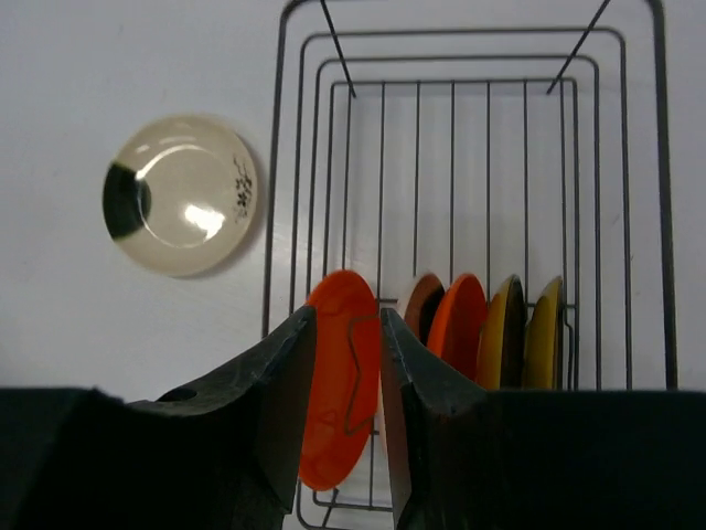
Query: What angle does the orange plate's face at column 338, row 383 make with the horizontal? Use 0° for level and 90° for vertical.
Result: 64 degrees
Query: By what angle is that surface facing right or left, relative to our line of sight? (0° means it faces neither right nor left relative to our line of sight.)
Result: 55 degrees right
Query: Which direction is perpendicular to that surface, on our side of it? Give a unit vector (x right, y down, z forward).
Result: x=0.83, y=0.02, z=-0.56
